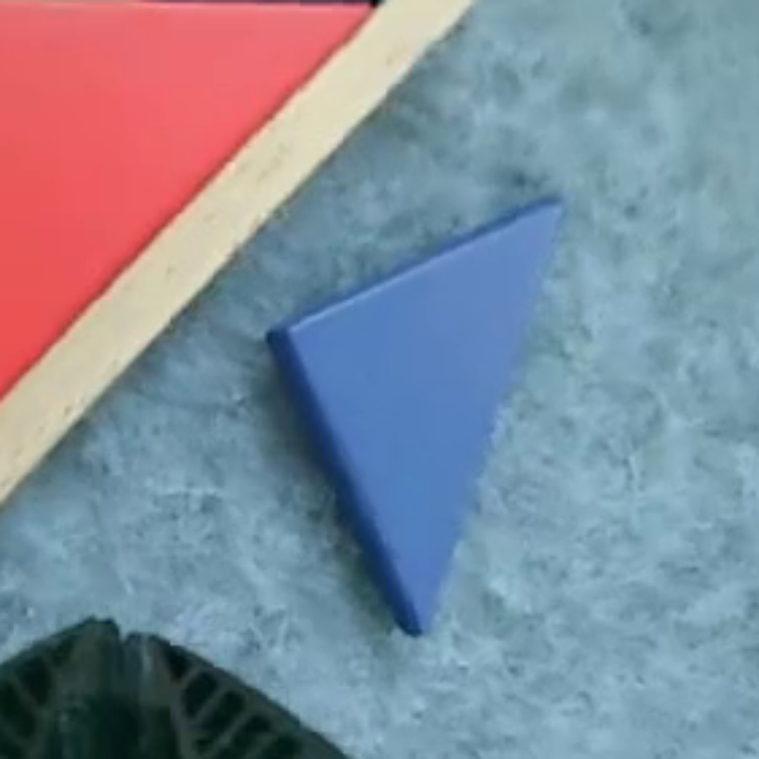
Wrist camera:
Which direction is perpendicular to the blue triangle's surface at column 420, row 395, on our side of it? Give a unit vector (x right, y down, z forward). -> x=0.32, y=-0.05, z=-0.95
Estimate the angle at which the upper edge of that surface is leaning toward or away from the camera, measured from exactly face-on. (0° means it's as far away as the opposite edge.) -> 2 degrees away from the camera
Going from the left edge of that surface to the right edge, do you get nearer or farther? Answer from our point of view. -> farther
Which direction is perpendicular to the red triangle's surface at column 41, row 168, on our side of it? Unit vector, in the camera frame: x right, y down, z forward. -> x=0.28, y=-0.06, z=-0.96
